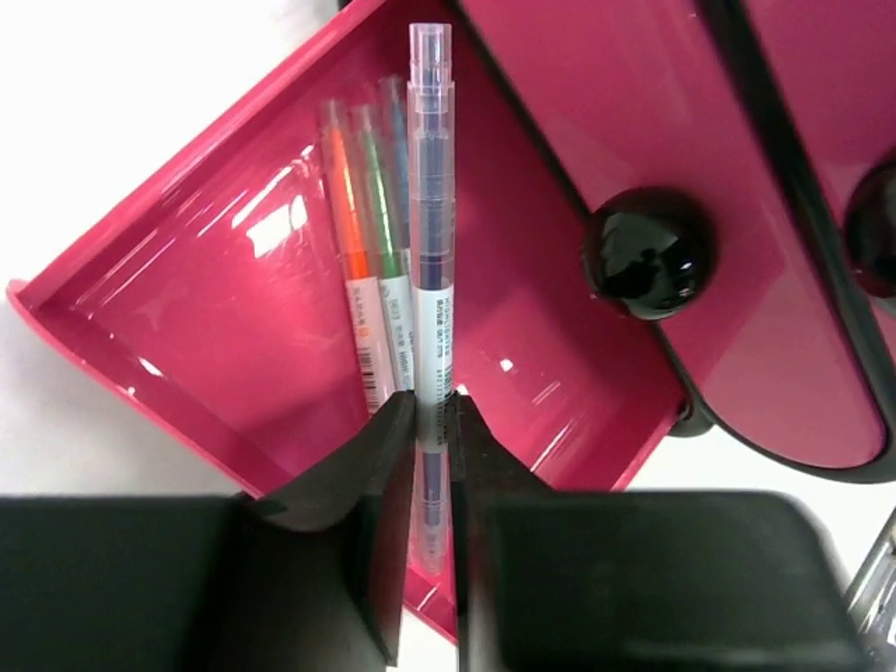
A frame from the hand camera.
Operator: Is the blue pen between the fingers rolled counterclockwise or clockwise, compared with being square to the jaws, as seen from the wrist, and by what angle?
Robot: clockwise by 1°
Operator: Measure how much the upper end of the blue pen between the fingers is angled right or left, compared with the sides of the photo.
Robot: 0°
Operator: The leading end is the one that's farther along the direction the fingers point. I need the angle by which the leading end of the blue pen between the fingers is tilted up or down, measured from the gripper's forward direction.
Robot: up by 66°
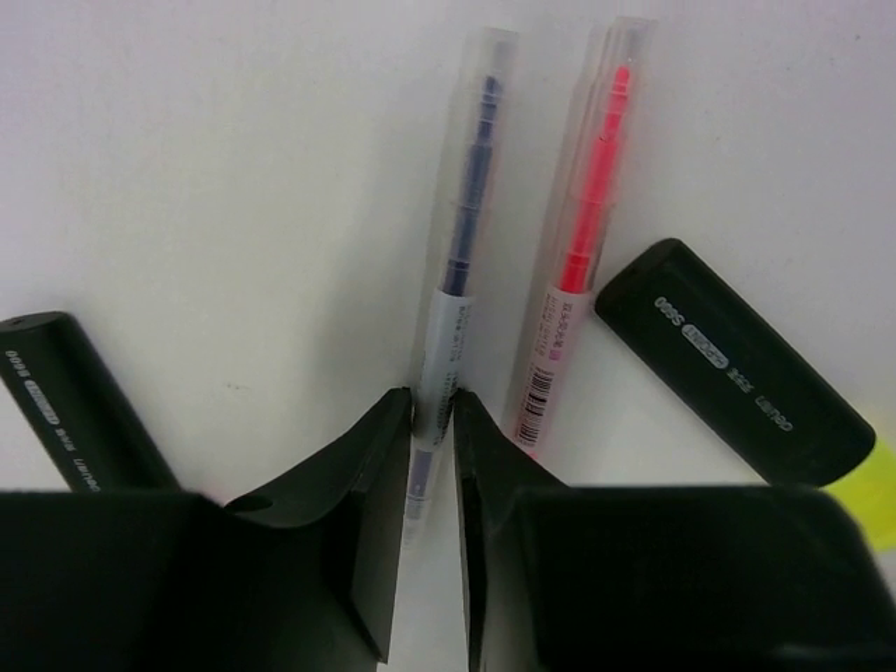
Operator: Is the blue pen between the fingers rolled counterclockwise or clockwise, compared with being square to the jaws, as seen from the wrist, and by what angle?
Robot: clockwise by 11°
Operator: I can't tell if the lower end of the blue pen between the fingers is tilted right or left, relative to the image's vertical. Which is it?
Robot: left
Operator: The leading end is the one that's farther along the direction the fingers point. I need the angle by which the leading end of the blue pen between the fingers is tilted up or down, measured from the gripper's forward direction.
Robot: up by 67°
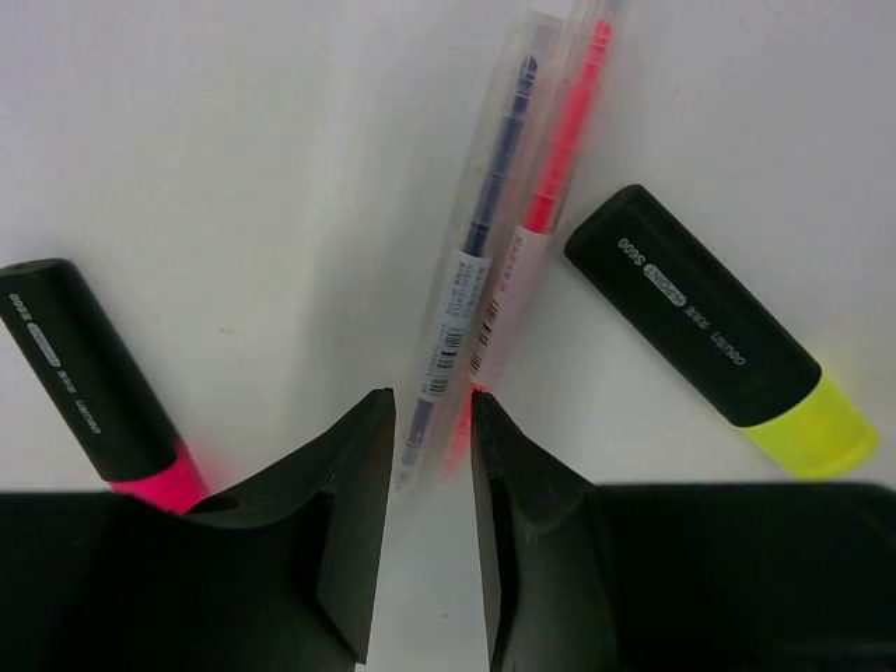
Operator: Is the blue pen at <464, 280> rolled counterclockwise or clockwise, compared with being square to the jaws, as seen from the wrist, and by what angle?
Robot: clockwise by 16°
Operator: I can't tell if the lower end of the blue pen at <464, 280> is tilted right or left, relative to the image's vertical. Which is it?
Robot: left
